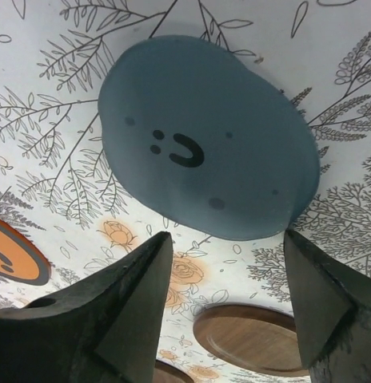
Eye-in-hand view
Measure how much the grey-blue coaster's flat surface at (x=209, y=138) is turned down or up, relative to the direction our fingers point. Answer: Up by 6°.
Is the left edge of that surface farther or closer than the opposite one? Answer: Farther.
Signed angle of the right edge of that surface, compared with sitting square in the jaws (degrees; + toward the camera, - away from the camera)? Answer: 14
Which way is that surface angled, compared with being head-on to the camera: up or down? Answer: Down.
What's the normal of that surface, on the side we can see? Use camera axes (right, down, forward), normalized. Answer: (-0.34, 0.67, -0.66)
